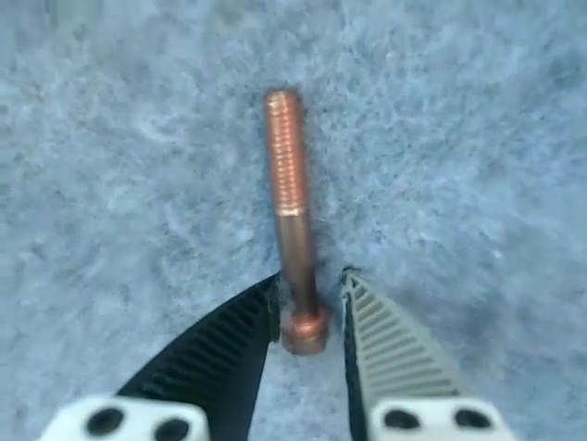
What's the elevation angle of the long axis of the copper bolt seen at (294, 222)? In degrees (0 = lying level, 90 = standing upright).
6 deg

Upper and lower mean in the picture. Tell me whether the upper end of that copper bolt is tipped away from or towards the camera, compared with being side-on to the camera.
towards the camera

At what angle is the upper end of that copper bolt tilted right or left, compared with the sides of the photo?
left by 7 deg

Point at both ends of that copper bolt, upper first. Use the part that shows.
(278, 90) and (310, 354)

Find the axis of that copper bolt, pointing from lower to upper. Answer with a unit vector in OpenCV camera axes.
x=-0.11, y=-0.93, z=-0.36

